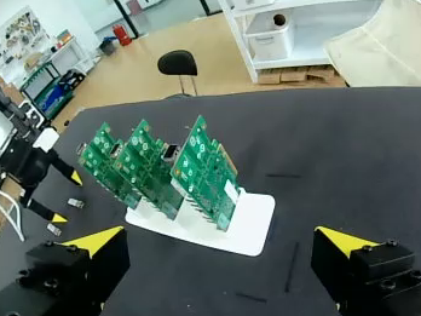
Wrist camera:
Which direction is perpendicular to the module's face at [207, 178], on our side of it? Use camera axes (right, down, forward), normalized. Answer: [0.83, 0.08, -0.55]
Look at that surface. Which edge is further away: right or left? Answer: Right.
